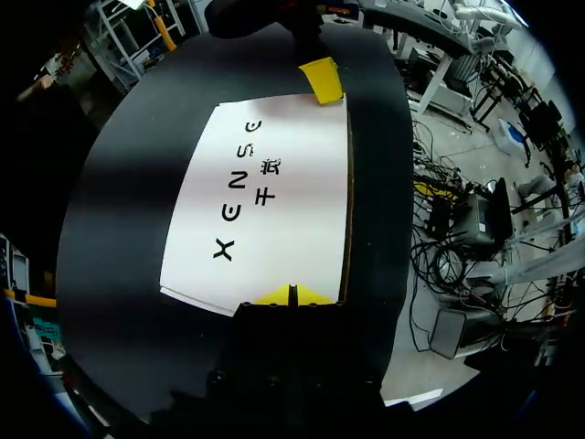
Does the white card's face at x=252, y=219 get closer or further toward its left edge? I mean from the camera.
further
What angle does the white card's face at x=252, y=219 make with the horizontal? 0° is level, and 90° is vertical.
8°
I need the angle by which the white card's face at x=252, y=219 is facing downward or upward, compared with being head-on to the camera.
up by 16°
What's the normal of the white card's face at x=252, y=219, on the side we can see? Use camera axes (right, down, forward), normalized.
x=-0.20, y=-0.26, z=-0.95
